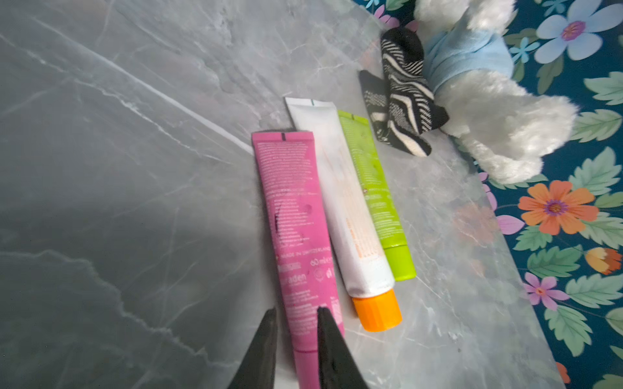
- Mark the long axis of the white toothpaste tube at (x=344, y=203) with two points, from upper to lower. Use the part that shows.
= (x=309, y=87) and (x=383, y=330)
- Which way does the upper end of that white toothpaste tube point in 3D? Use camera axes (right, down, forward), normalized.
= (-0.26, -0.92, 0.29)
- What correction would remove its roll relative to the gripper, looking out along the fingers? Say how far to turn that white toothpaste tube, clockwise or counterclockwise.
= turn it clockwise by 19°
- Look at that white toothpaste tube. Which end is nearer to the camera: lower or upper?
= lower
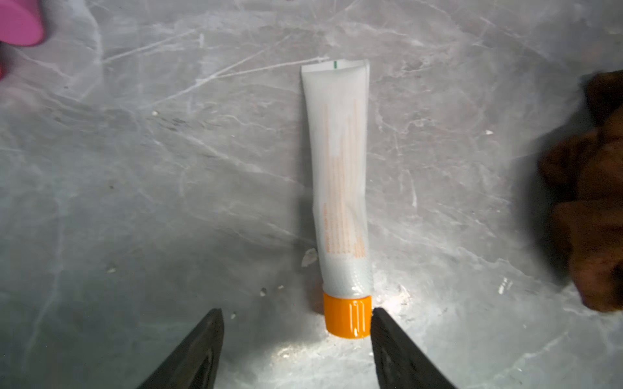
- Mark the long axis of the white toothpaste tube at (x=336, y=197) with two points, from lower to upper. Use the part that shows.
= (x=353, y=338) and (x=320, y=62)
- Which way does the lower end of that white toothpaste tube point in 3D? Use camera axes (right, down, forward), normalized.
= (0.09, 0.96, -0.25)
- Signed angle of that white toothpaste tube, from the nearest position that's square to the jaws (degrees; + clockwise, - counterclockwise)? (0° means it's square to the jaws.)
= -6
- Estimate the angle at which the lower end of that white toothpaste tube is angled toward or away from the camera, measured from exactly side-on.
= toward by 17°
